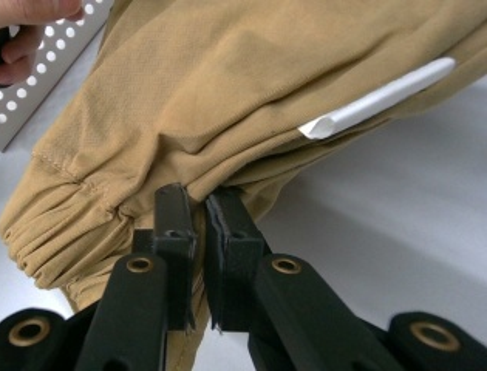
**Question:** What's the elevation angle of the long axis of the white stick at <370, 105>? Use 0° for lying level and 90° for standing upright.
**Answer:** 7°.

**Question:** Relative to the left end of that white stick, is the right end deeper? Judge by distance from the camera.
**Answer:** Yes.

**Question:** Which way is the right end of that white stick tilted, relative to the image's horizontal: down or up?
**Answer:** Up.

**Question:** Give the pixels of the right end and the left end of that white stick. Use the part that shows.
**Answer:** <456, 62> and <303, 139>

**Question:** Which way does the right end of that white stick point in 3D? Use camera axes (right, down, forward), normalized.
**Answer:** [0.89, -0.45, 0.09]

